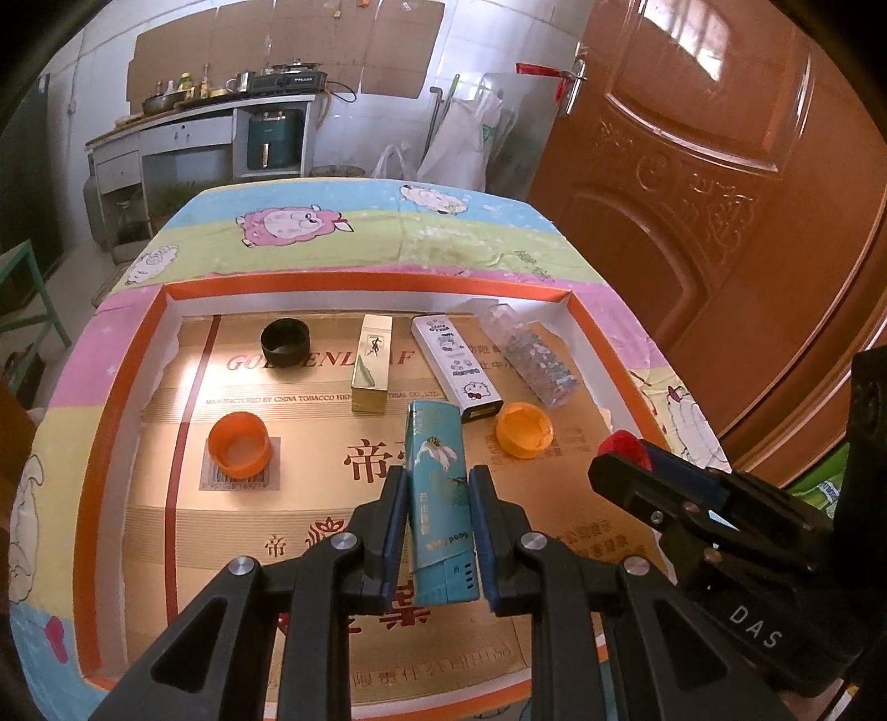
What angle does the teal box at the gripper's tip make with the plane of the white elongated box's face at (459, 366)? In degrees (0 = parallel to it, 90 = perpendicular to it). 3°
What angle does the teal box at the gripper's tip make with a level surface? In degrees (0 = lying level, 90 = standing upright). 2°
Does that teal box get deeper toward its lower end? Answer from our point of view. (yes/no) no
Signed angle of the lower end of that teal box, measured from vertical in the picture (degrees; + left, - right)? -4
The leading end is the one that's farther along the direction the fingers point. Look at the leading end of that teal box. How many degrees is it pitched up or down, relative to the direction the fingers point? 37° up
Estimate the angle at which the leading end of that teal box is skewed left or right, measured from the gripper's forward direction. 4° left
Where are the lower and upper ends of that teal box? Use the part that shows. (445, 604) and (432, 400)
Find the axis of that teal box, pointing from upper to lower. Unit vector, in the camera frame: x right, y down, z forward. (0.07, 0.73, -0.67)
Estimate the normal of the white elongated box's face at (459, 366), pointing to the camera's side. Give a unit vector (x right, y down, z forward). (0.18, -0.71, -0.68)
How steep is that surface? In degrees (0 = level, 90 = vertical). 2°
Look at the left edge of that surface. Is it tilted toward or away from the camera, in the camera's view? toward the camera
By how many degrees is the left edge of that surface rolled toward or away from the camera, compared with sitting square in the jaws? 9° toward the camera
